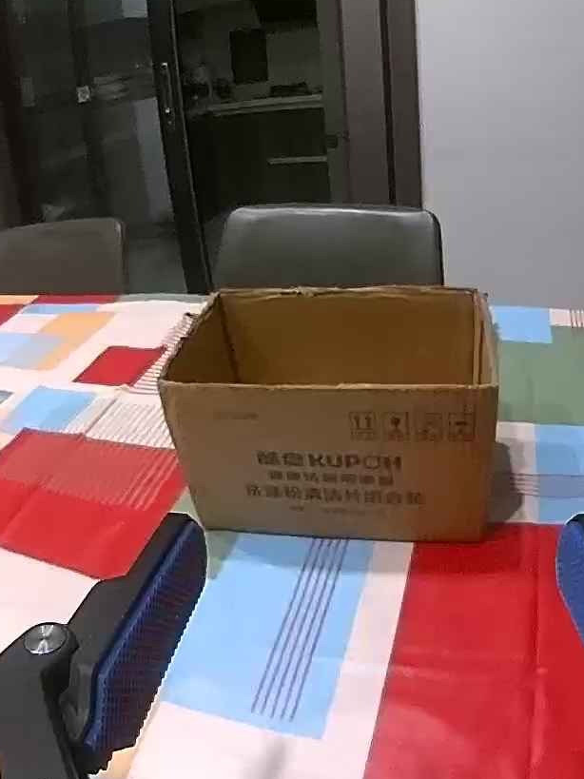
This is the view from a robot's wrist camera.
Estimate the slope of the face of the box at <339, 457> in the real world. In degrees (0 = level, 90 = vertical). 87°
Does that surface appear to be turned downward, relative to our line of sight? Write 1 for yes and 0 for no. 1
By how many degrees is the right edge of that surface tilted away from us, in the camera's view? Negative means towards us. -12
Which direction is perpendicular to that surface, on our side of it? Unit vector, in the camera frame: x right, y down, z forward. (-0.21, 0.59, -0.78)
